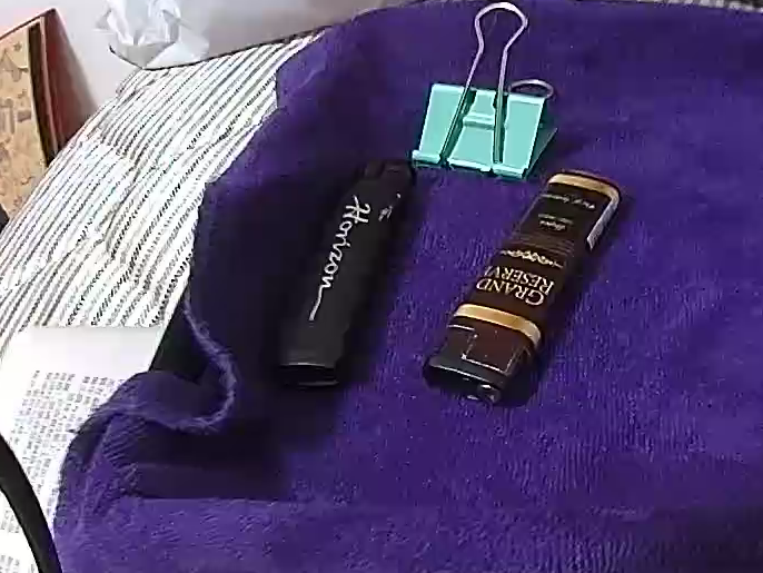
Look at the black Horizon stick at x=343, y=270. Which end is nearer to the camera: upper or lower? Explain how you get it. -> Ends: upper x=396, y=157; lower x=299, y=386
Axis, lower to upper (right, down, forward): (0.26, -0.72, 0.64)
Result: Lower.
